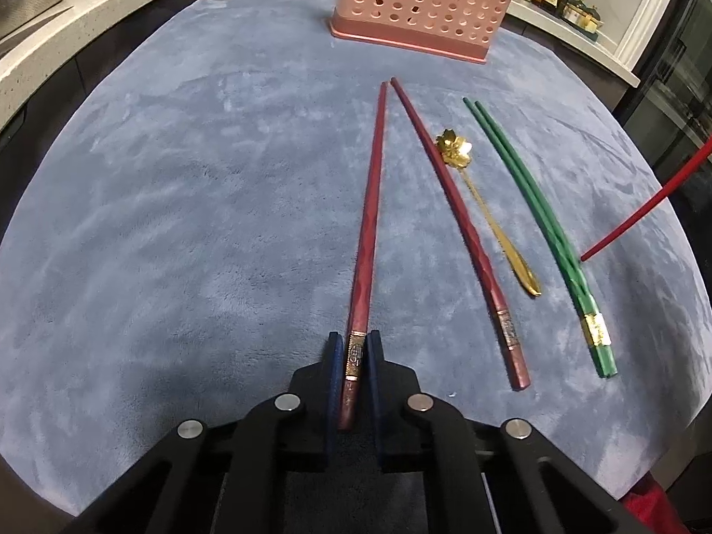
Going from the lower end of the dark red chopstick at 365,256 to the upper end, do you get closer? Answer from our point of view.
No.
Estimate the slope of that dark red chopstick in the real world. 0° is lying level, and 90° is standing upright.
1°.
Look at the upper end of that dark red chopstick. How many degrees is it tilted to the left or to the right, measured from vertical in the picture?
6° right.
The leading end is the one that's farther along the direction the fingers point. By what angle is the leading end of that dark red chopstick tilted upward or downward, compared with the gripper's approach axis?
43° up.
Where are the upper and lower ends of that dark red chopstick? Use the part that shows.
384,82 and 344,429
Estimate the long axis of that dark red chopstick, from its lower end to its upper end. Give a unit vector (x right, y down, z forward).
[0.11, -0.86, 0.49]
